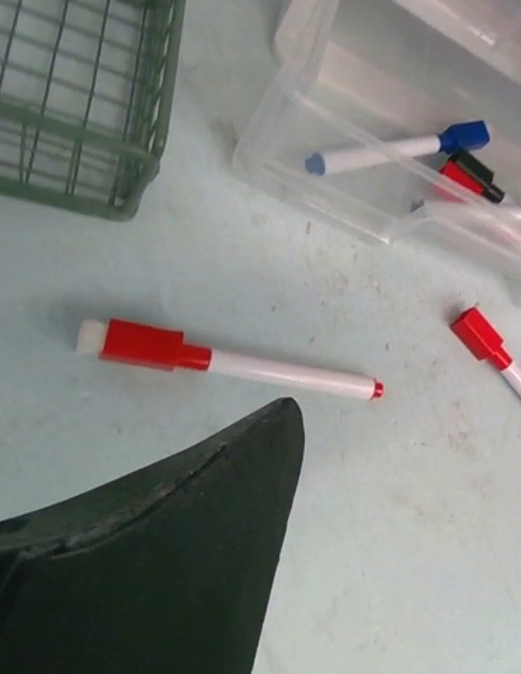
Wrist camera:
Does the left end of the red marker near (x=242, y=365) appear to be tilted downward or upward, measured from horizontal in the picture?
up
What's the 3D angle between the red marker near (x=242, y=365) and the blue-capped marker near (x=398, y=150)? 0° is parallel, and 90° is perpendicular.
33 degrees
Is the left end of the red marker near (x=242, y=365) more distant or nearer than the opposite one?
nearer
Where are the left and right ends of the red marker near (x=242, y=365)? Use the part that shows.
(x=78, y=334) and (x=382, y=393)
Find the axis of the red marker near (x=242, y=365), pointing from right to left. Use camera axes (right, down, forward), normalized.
(-0.93, -0.22, -0.31)
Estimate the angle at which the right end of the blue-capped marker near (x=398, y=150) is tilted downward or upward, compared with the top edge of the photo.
up by 12 degrees
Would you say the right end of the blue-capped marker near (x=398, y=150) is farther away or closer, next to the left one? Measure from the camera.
farther away
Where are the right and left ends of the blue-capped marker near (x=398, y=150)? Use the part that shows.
(x=489, y=132) and (x=306, y=170)
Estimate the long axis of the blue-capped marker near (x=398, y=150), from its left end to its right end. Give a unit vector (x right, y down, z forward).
(0.87, -0.35, 0.34)
